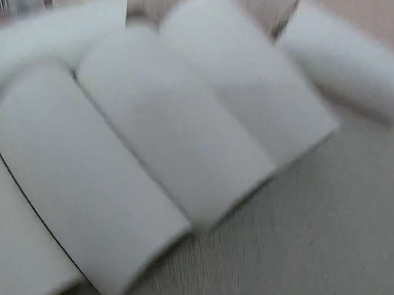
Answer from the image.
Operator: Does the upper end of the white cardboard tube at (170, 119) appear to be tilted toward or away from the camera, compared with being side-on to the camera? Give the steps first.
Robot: Ends: upper (101, 40); lower (243, 200)
Axis, lower to upper (right, down, forward): x=-0.65, y=-0.73, z=0.22
Result: away from the camera
